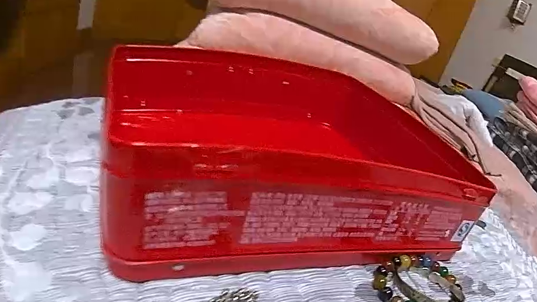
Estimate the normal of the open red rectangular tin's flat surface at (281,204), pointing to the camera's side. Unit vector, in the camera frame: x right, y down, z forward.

x=0.34, y=0.45, z=-0.82

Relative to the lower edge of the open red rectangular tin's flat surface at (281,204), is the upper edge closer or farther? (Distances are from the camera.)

Closer

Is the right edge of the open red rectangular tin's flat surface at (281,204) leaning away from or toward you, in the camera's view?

Away

